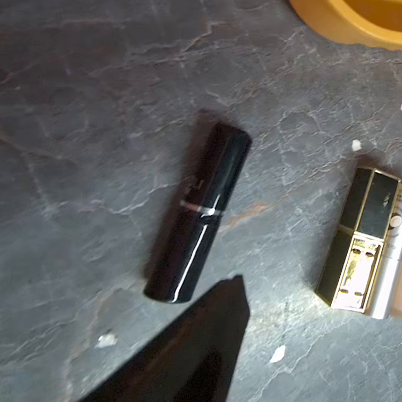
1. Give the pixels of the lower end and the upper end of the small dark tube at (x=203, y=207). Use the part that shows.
(x=164, y=302) and (x=236, y=128)
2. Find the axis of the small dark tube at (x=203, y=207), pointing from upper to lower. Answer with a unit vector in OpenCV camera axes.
x=-0.32, y=0.94, z=0.09
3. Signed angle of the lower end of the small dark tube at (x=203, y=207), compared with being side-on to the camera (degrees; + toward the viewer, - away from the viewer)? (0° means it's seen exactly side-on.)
-6
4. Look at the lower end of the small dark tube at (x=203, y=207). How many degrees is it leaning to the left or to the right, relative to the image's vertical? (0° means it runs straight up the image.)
Left by 22 degrees
